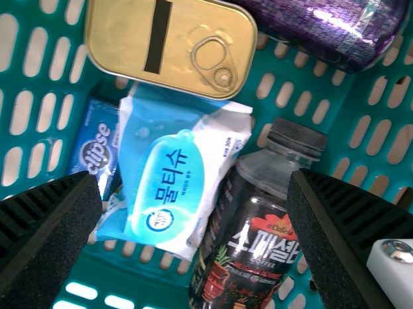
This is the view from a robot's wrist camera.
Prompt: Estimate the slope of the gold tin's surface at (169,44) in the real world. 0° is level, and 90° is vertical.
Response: 2 degrees.

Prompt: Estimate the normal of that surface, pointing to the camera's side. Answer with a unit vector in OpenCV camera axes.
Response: (0.01, 0.26, -0.97)

